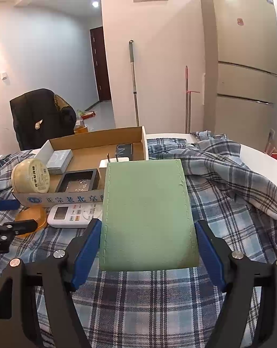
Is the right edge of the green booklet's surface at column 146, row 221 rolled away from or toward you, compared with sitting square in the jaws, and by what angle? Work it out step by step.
Normal (right, down, forward): [-0.06, -0.57, -0.82]
Line between the fingertips: [1.00, 0.00, -0.05]
Result: Toward by 1°.

